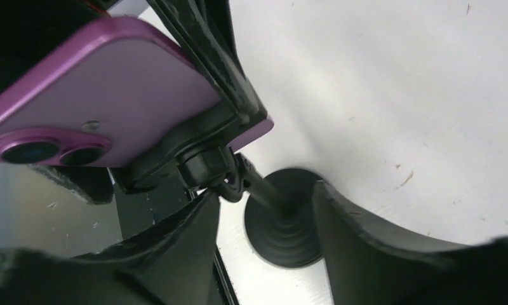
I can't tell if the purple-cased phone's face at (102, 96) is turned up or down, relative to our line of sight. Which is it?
Down

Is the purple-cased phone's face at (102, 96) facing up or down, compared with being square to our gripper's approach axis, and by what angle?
Down by 23 deg

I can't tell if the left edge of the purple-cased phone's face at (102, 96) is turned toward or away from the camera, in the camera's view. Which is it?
Toward

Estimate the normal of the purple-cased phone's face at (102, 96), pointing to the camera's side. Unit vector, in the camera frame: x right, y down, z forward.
(0.43, 0.85, -0.29)

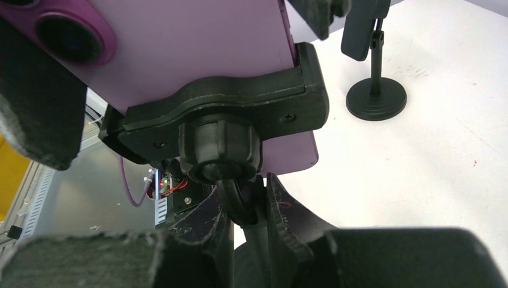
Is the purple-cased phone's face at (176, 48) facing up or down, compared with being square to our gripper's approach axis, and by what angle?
Down by 3 deg

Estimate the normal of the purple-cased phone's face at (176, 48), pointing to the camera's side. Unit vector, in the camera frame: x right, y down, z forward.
(0.08, 0.80, -0.59)

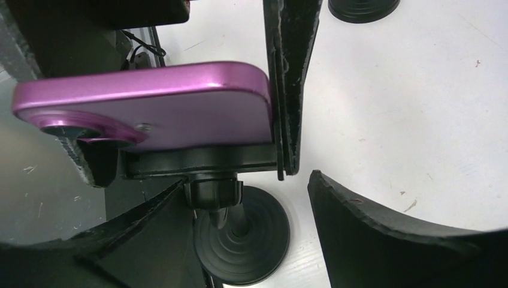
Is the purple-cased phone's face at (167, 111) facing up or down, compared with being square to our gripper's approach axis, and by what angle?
Down by 24 deg

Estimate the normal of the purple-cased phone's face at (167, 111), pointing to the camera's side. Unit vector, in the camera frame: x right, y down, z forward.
(0.05, 0.96, -0.27)

